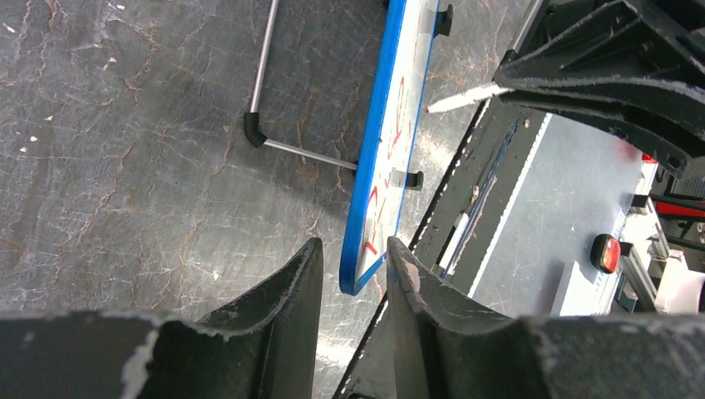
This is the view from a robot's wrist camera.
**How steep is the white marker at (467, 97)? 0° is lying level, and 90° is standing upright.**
58 degrees

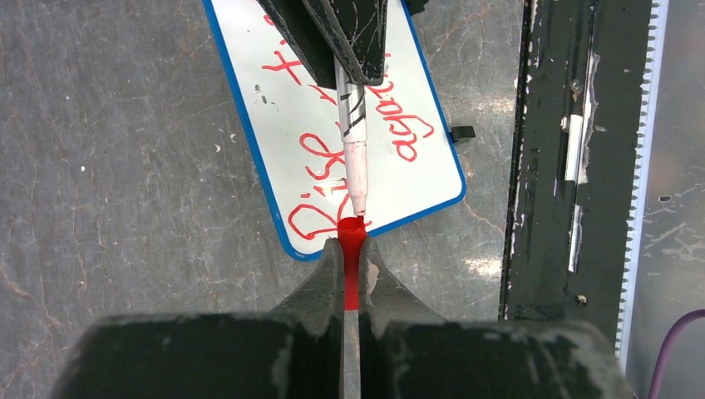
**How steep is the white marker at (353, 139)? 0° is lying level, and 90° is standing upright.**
16 degrees

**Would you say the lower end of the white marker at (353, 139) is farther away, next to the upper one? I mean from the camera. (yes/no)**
yes

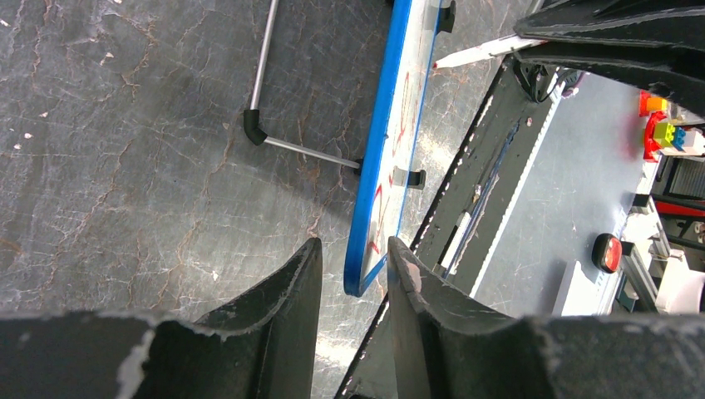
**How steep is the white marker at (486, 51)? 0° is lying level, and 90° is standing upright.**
56 degrees

